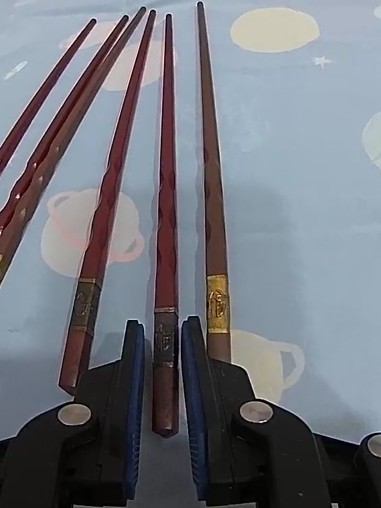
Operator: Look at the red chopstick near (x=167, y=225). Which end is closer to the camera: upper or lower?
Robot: The lower end.
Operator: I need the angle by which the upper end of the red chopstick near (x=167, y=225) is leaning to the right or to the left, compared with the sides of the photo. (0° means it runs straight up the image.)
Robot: 0°.
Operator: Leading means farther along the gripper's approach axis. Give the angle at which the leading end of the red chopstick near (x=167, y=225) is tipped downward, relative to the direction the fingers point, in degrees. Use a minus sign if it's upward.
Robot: -41
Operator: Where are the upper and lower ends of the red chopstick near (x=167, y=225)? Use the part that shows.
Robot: (x=168, y=14) and (x=165, y=437)
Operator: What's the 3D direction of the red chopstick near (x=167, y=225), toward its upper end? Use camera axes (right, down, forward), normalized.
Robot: (-0.02, -0.85, 0.52)
